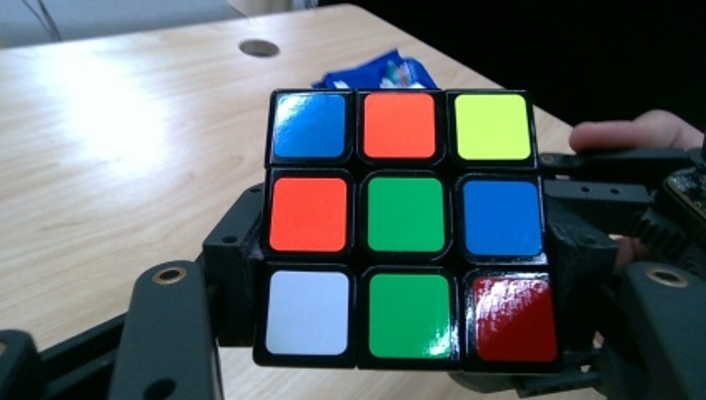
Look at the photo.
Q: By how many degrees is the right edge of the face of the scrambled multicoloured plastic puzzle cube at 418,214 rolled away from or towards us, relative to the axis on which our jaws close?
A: 3 degrees towards us
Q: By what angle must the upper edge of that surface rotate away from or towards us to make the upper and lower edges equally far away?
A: Turn it 10 degrees towards us
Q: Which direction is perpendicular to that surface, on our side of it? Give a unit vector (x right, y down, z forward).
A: x=-0.06, y=-0.20, z=-0.98
